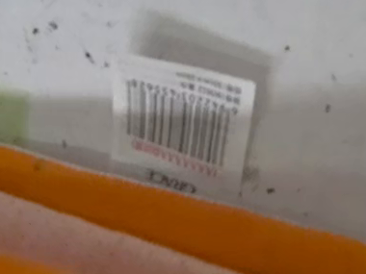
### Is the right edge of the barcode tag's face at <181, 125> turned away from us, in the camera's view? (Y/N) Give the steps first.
Normal (right, down, forward): [-0.44, 0.14, -0.89]
Result: N

